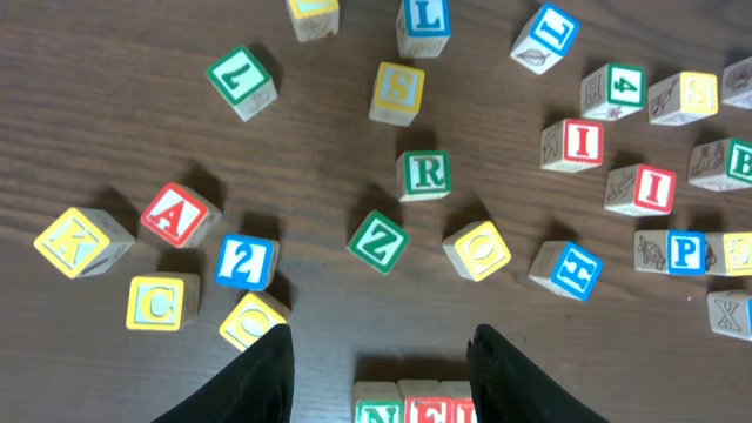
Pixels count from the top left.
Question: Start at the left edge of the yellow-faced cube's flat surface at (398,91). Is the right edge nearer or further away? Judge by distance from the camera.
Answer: further away

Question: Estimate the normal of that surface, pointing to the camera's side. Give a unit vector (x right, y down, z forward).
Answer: [0.11, -0.06, -0.99]

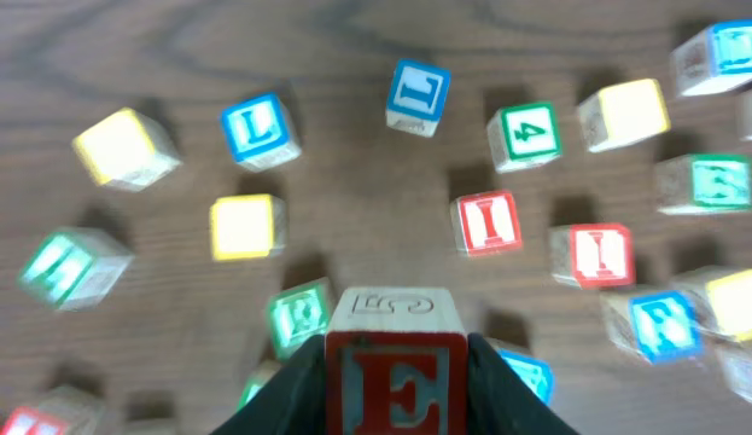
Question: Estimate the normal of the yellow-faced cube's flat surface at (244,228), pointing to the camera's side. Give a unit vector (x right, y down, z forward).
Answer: [-0.04, -0.05, -1.00]

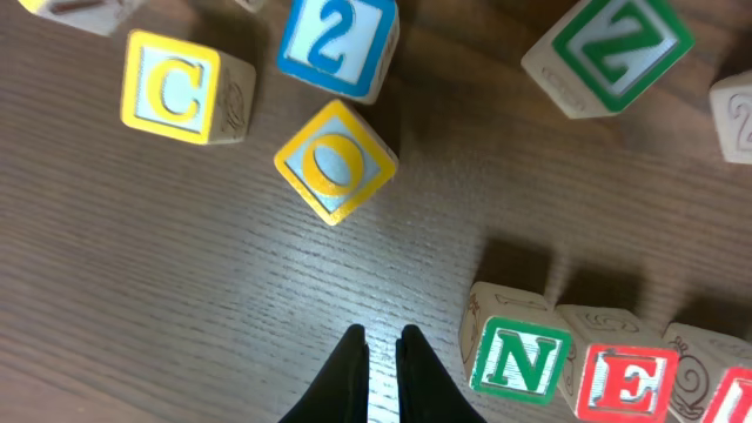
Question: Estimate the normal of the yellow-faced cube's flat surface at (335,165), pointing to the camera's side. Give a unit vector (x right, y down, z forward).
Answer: [-0.07, 0.22, -0.97]

